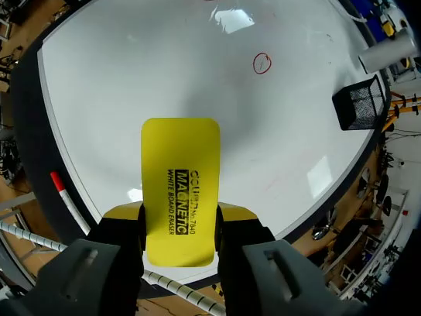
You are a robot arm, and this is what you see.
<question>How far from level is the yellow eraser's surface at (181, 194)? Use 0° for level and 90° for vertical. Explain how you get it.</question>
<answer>Normal (right, down, forward): x=0.16, y=0.04, z=-0.99
Up: x=0.13, y=0.14, z=-0.98
Result: 6 deg</answer>
